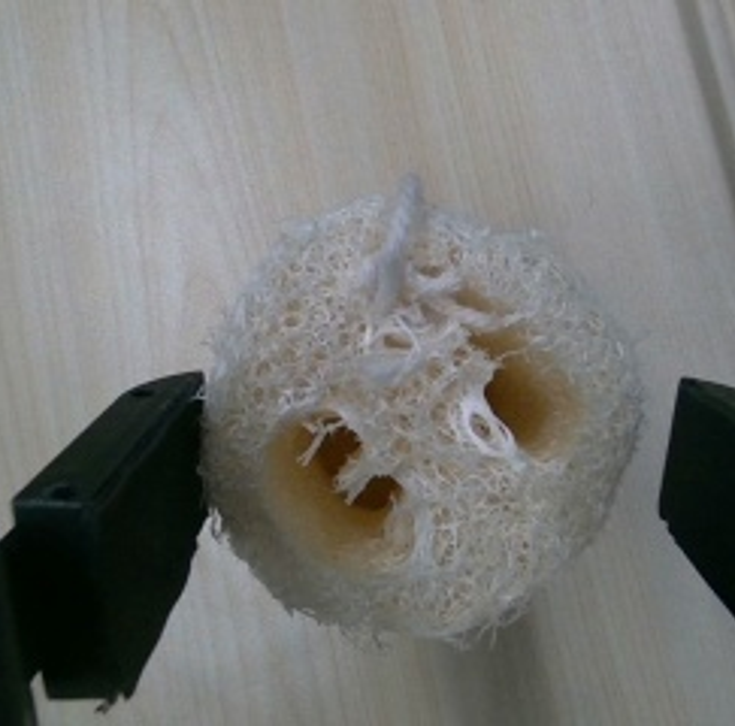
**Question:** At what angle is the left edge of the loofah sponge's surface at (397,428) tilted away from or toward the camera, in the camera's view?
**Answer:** 0 degrees.

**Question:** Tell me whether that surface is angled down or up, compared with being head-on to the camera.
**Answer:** Down.

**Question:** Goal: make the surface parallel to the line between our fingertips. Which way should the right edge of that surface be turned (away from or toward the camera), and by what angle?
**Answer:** Turn it 3 degrees away from the camera.

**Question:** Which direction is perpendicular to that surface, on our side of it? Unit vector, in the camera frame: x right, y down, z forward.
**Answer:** (-0.05, 0.18, -0.98)

